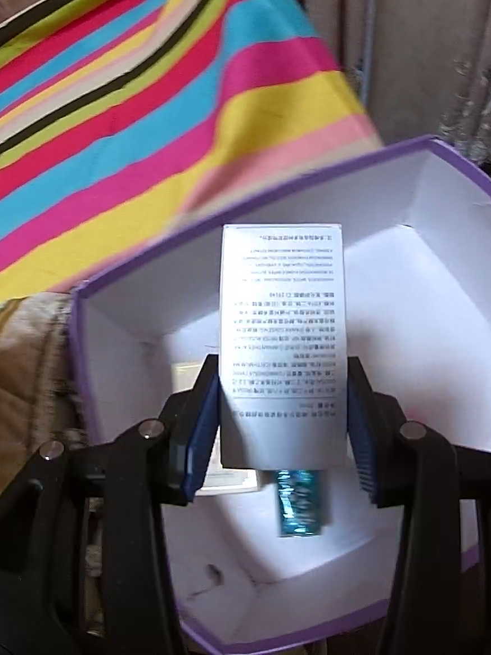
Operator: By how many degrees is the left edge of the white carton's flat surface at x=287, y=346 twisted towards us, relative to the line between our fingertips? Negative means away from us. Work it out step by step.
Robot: Normal (right, down, forward): [-0.14, -0.08, -0.99]
Line between the fingertips: [0.99, 0.01, -0.11]
Result: -2
